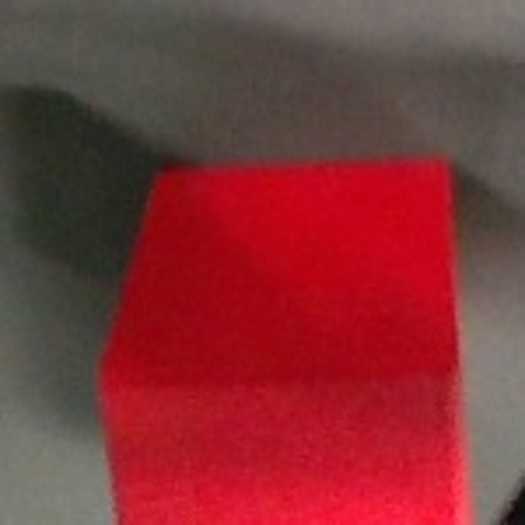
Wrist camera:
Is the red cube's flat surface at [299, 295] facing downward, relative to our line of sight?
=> no
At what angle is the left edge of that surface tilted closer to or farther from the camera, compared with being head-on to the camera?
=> farther from the camera by 6 degrees
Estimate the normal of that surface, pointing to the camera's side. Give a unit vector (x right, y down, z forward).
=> x=-0.09, y=-0.76, z=-0.64
